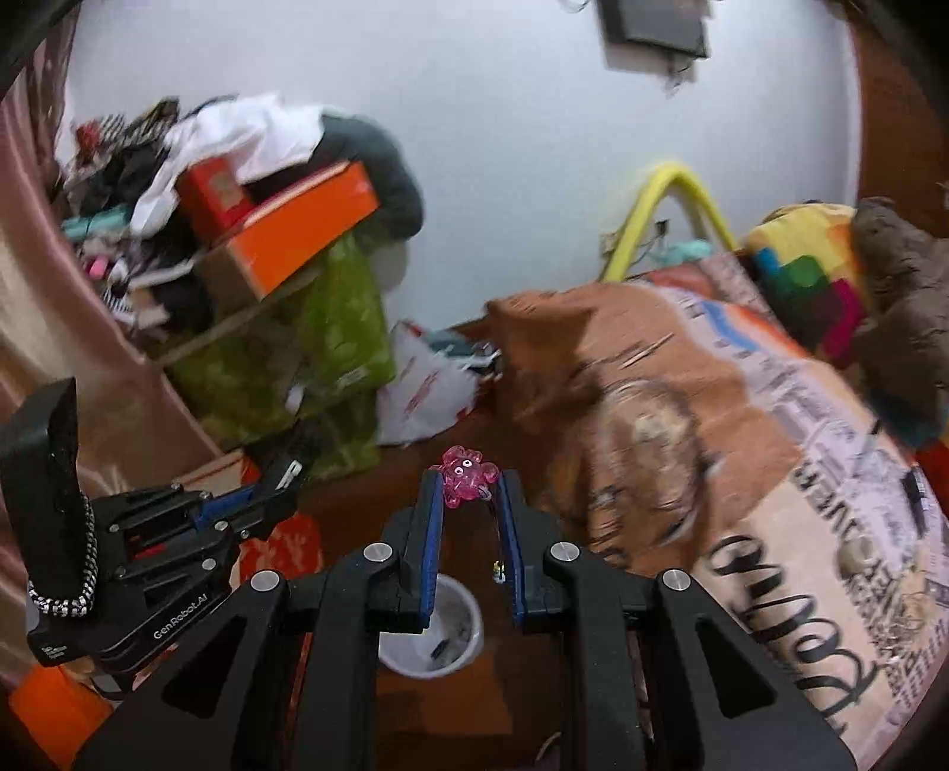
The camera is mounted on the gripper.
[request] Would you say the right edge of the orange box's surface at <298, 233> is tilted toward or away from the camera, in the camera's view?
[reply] Away.
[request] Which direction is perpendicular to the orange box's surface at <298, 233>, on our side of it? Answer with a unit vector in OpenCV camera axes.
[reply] (0.87, 0.08, -0.49)
